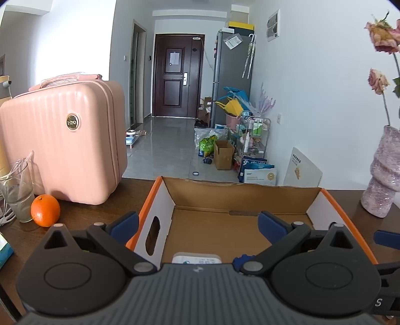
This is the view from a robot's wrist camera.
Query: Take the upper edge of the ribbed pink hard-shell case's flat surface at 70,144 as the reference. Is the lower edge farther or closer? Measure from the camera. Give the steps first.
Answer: Normal (right, down, forward): x=0.06, y=0.45, z=-0.89
Result: Farther.
